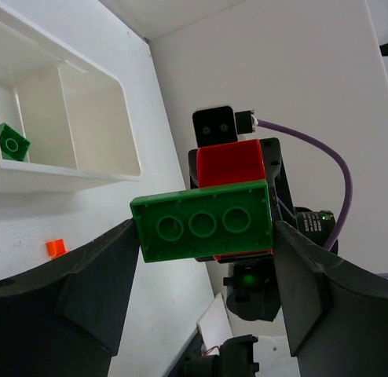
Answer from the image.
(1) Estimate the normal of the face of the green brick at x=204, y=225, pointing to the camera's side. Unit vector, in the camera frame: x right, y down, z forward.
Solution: x=-0.11, y=0.18, z=-0.98
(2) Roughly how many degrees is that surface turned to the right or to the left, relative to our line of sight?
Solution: 5 degrees left.
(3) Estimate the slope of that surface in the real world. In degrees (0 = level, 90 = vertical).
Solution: 80 degrees.
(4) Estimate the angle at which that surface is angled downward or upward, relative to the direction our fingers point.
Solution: 40 degrees up.
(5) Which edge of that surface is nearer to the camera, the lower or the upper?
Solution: Upper.
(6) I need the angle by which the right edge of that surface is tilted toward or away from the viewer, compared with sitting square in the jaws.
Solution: 1 degree toward.
